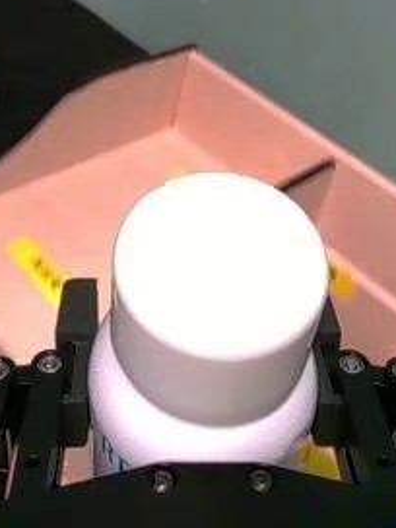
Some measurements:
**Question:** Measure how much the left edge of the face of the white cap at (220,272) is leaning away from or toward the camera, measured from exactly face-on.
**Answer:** toward the camera by 5°

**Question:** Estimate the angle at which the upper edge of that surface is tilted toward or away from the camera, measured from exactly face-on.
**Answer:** away from the camera by 38°

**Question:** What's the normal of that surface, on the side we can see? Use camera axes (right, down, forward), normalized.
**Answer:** x=0.05, y=-0.62, z=-0.79

